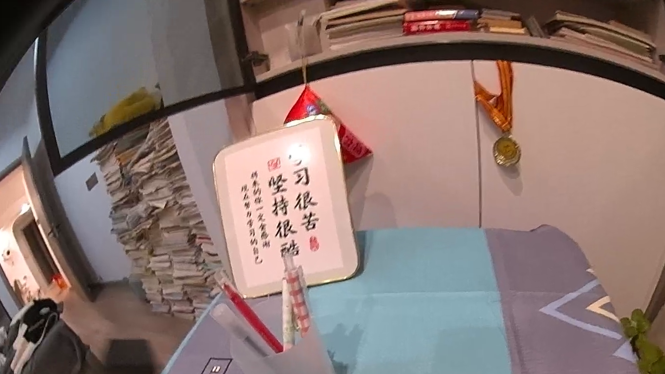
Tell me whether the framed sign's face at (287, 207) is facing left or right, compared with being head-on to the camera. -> left
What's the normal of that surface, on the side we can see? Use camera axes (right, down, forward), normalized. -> x=-0.15, y=-0.15, z=-0.98
